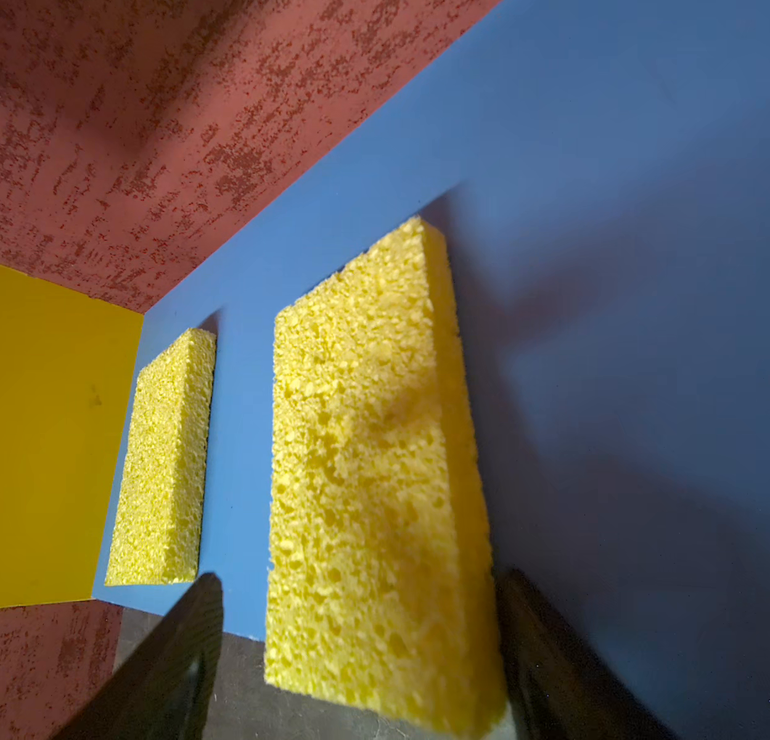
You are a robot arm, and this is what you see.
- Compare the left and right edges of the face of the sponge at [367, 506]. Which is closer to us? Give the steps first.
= Normal (right, down, forward): (-0.61, -0.29, -0.73)
Result: right
